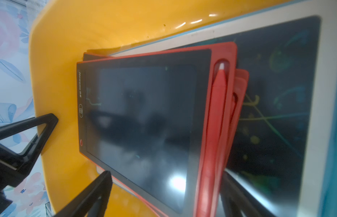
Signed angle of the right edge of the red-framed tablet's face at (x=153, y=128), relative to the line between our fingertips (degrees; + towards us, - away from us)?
32

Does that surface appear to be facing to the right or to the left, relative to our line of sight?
left

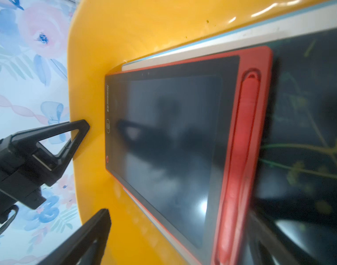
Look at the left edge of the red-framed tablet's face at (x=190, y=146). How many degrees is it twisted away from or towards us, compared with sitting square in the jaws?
away by 45°

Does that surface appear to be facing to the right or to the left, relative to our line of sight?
left

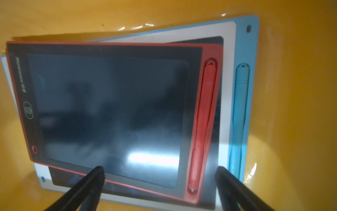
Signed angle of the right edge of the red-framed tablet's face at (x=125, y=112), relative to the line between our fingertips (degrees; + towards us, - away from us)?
10

